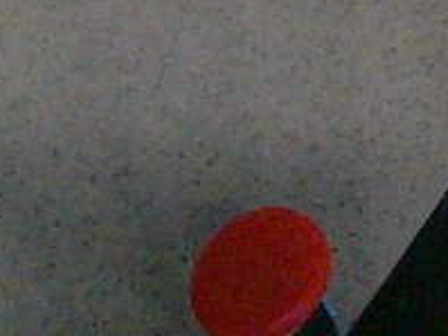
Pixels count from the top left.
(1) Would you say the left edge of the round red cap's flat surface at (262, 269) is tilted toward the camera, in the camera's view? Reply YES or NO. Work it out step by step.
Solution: Normal (right, down, forward): x=-0.25, y=-0.59, z=-0.77
Result: NO
